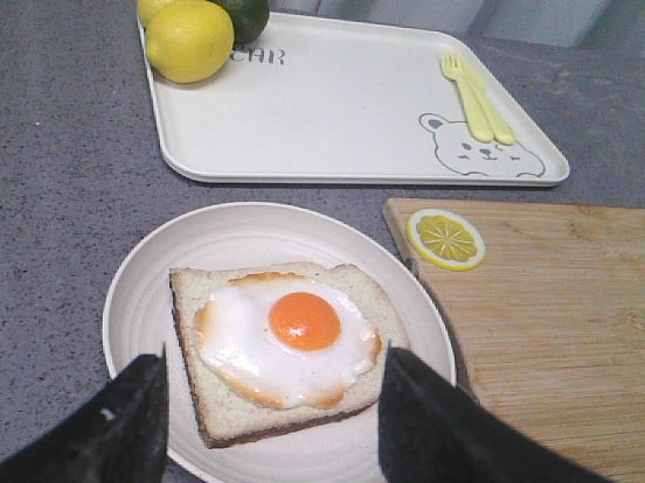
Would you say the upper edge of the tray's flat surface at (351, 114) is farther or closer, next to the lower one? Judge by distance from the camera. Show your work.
Normal (right, down, forward): (0.28, -0.68, -0.68)
Result: farther

